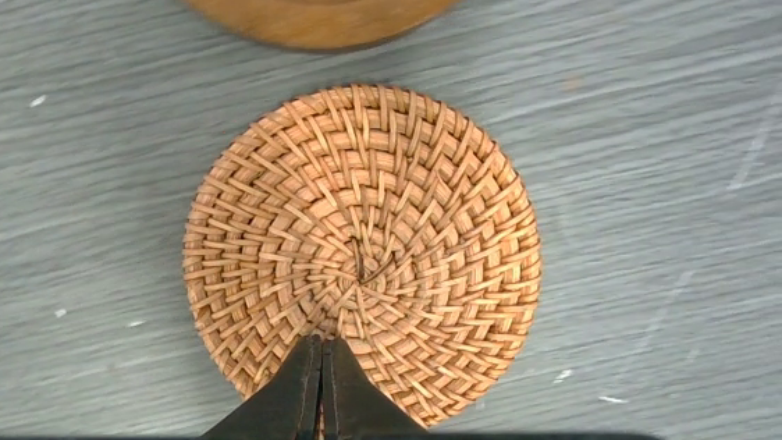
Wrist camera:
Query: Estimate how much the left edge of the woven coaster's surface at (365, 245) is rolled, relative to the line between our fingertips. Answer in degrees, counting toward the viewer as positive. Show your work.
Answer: Normal (right, down, forward): [0.04, 0.10, -0.99]
Line between the fingertips: [0.99, 0.00, 0.11]
Result: -4
